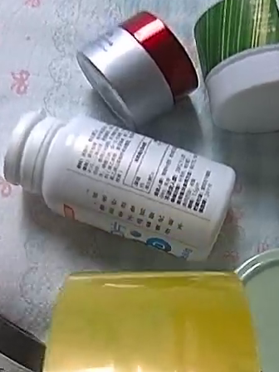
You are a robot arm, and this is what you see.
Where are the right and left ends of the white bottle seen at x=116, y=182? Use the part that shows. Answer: x=221, y=226 and x=9, y=140
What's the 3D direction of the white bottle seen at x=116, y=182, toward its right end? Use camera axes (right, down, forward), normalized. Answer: x=0.92, y=0.38, z=-0.13
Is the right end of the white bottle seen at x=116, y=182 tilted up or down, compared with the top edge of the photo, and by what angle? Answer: Down by 22 deg
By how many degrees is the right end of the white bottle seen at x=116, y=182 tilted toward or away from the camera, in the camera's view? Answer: Toward by 11 deg
